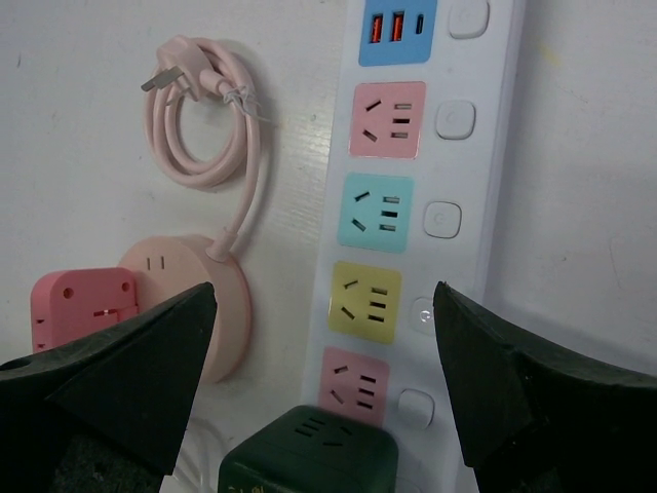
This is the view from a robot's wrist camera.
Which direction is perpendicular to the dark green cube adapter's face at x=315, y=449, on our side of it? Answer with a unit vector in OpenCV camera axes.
x=0.10, y=-0.99, z=-0.06
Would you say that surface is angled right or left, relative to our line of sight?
Right
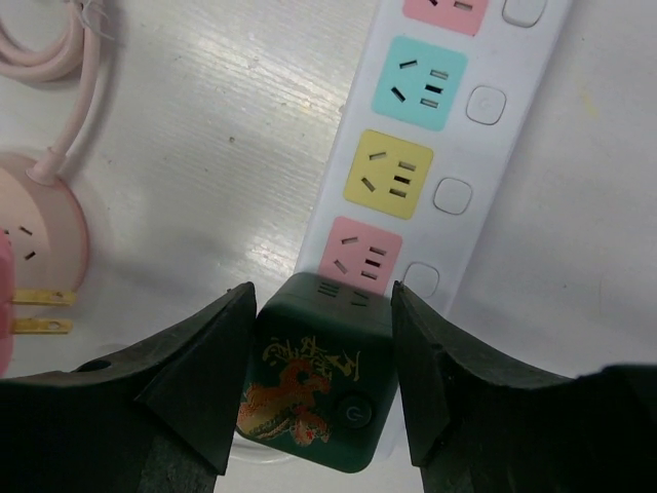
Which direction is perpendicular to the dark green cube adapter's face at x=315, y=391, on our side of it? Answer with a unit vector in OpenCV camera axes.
x=-0.12, y=0.14, z=-0.98
